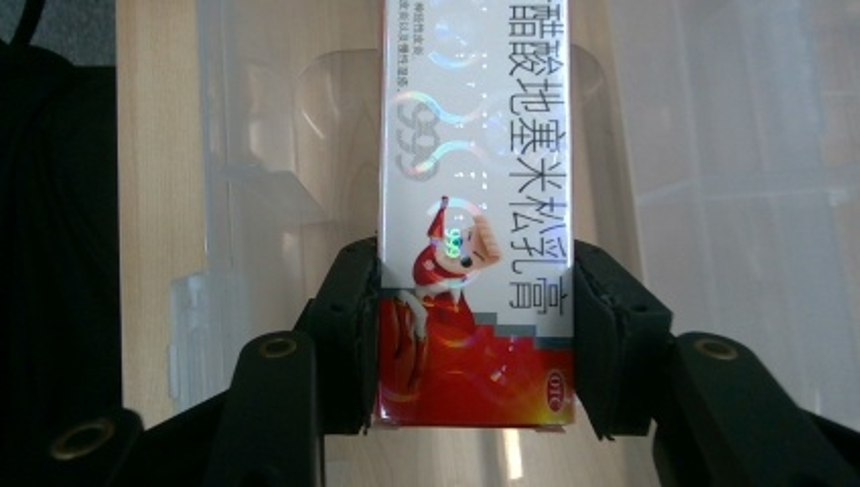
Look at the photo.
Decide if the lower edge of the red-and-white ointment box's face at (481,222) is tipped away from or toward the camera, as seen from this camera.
toward the camera
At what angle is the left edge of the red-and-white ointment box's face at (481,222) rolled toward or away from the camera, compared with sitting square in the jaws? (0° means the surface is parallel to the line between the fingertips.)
away from the camera by 3 degrees
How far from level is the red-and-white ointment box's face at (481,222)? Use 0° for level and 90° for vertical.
7 degrees
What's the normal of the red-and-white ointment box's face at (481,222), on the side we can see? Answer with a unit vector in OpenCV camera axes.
x=-0.04, y=-0.09, z=-1.00
